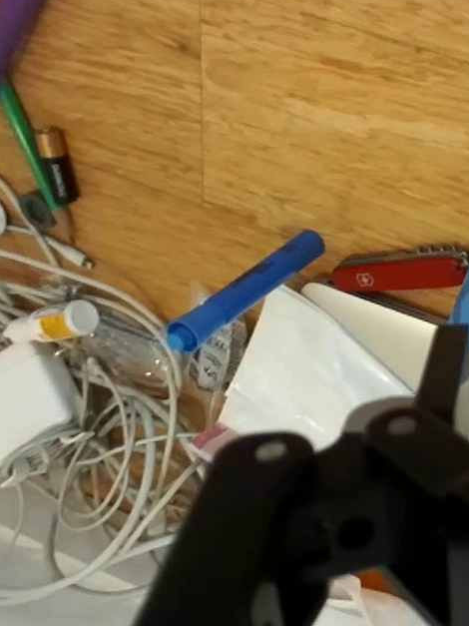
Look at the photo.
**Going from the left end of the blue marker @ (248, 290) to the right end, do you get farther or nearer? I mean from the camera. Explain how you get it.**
Ends: right (321, 237); left (169, 347)
Axis, left to right (right, down, forward): x=0.57, y=-0.46, z=0.68
Result: Farther.

